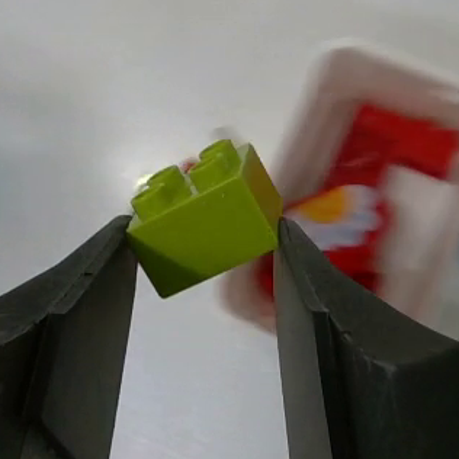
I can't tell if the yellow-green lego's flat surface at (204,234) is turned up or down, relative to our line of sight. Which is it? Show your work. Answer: Normal (right, down, forward): x=-0.06, y=0.43, z=-0.90
Result: down
